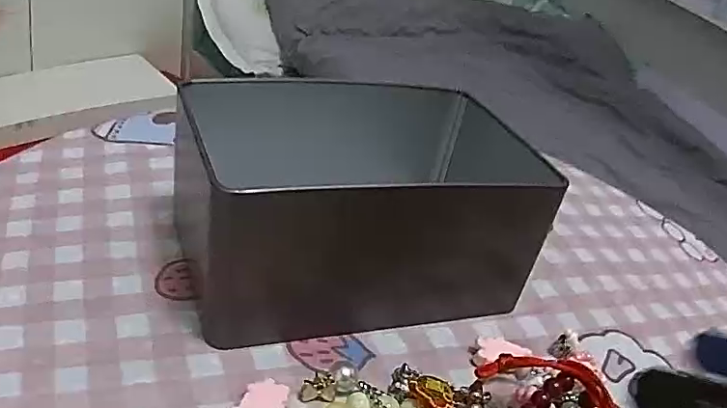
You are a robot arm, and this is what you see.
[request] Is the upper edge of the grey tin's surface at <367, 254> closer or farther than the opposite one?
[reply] Closer.
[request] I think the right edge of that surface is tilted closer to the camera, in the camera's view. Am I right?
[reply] Nope.
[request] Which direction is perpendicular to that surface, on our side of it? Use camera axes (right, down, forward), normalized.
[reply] (0.37, 0.54, -0.76)
